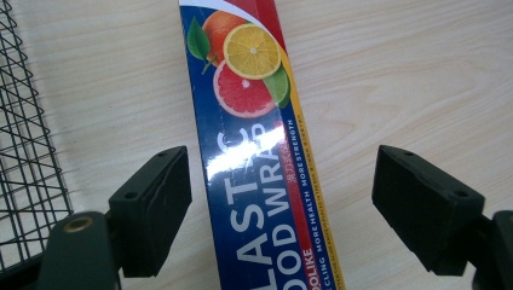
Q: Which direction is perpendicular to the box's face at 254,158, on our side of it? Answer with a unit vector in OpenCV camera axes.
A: [0.10, -0.26, -0.96]
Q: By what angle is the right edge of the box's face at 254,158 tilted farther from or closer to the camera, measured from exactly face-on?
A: farther from the camera by 5°
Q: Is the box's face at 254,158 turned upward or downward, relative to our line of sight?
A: upward
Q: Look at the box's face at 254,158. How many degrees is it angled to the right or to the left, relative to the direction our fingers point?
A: to the right by 7°
